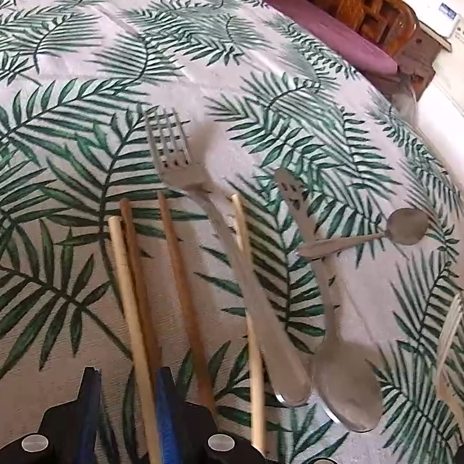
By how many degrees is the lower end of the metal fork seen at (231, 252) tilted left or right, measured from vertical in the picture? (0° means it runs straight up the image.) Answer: Right by 27 degrees.
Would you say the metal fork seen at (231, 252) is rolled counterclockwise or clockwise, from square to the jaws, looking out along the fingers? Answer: Counterclockwise.
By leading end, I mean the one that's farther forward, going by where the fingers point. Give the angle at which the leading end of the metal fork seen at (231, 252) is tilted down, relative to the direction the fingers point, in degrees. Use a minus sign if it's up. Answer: -50
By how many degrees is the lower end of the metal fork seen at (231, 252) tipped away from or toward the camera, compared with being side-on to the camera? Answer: Toward the camera by 29 degrees.
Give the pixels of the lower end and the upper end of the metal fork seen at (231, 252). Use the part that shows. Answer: (300, 405) and (146, 107)
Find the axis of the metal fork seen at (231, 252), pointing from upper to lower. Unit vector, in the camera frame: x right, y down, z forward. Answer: (0.43, 0.79, -0.43)
